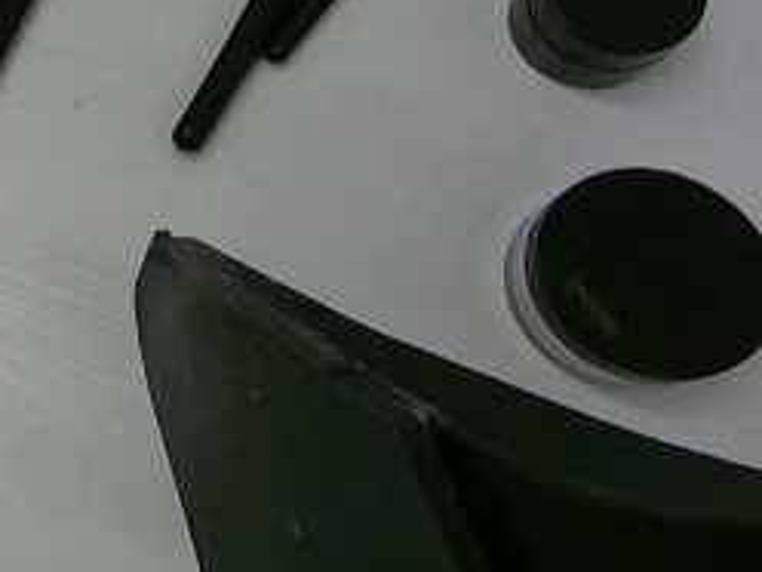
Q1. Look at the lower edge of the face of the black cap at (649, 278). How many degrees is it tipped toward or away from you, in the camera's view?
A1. 13° toward me

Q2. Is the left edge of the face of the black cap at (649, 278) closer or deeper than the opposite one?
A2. Closer

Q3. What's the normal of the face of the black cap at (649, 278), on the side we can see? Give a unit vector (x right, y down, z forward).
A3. [0.24, -0.20, -0.95]

